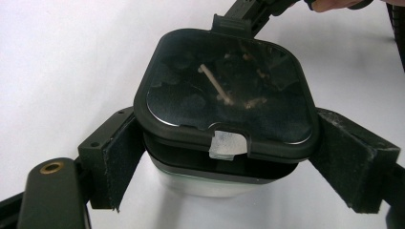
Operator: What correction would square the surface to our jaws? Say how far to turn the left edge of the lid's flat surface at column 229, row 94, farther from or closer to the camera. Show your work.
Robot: Normal (right, down, forward): (0.10, -0.50, -0.86)
Line between the fingertips: (1.00, 0.00, 0.00)
Result: turn it 6° farther from the camera
